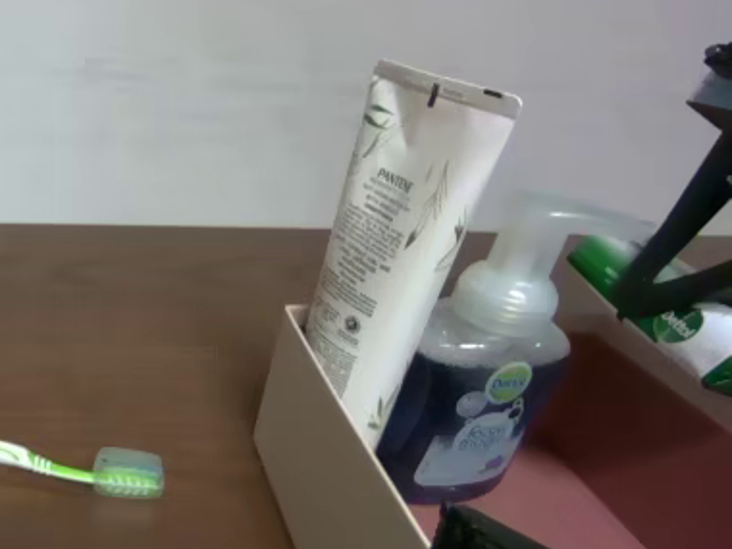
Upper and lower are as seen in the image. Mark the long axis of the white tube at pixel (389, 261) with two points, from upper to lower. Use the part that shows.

(446, 69) and (336, 434)

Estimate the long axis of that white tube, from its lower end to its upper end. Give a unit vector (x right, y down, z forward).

x=0.24, y=-0.94, z=-0.26

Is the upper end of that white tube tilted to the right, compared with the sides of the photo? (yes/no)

yes

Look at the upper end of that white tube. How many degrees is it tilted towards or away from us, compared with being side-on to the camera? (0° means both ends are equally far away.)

towards by 14 degrees

